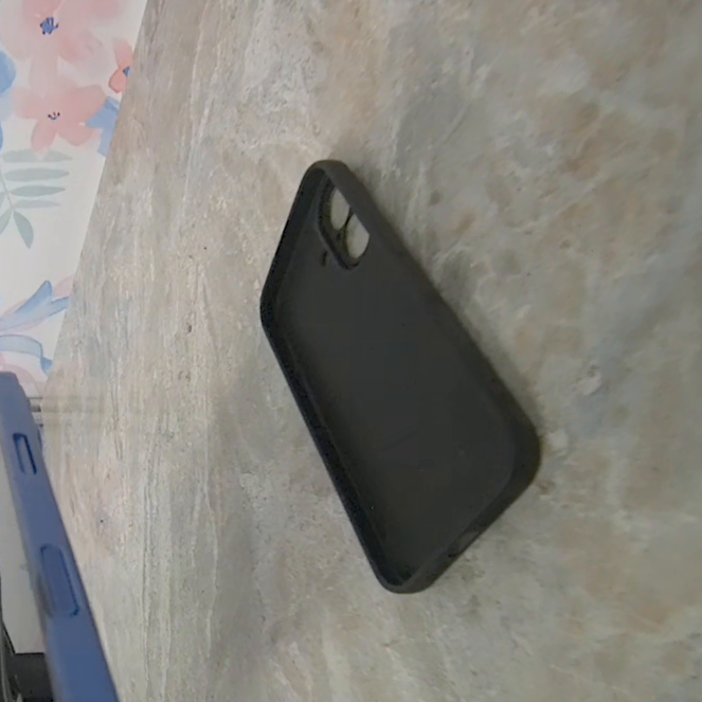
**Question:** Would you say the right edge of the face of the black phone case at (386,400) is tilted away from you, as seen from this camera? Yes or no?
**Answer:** No.

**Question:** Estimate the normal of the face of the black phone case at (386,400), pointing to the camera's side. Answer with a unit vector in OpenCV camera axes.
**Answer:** x=-0.84, y=-0.03, z=-0.55

